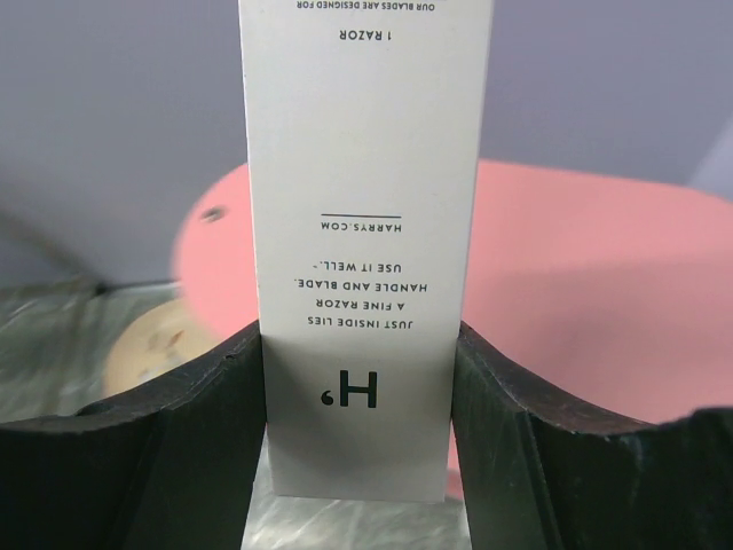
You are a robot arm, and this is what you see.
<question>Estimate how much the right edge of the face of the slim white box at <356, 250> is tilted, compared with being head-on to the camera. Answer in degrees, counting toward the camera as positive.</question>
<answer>5</answer>
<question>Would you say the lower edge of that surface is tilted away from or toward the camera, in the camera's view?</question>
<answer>Away from the camera.</answer>
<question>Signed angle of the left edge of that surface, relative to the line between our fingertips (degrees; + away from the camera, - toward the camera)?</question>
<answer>2</answer>
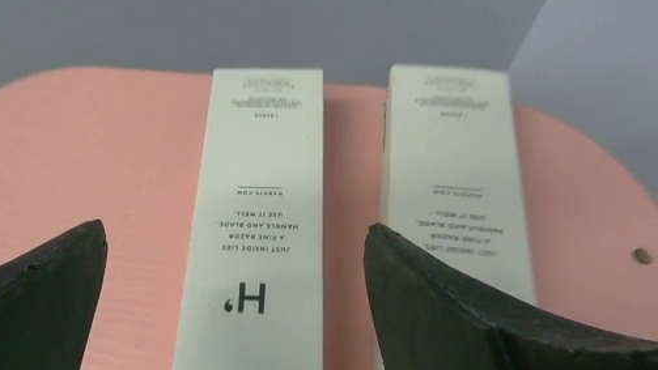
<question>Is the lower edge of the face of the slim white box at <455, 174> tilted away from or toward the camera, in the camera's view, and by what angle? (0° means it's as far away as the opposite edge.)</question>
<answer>Toward the camera by 31 deg.</answer>
